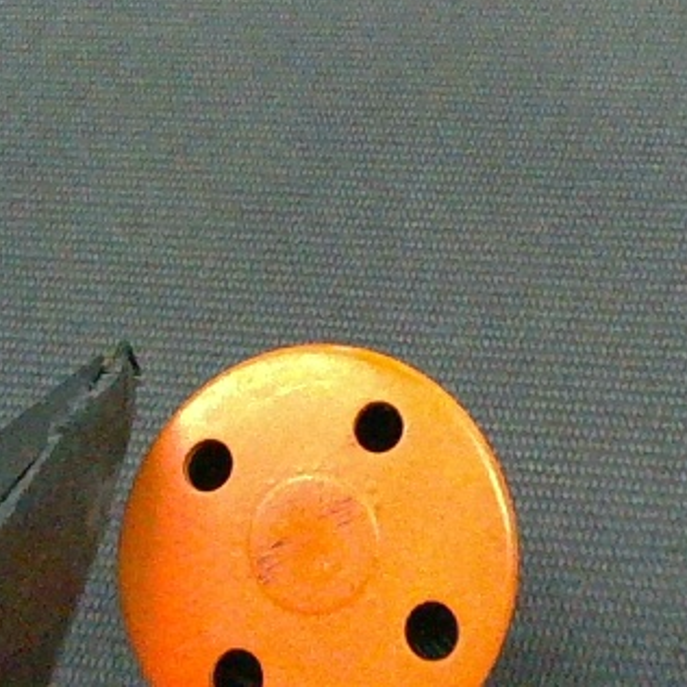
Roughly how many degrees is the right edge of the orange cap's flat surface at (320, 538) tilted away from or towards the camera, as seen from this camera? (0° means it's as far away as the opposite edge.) towards the camera by 7 degrees
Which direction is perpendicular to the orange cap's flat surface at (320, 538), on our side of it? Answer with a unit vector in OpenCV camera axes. [-0.10, -0.27, -0.96]
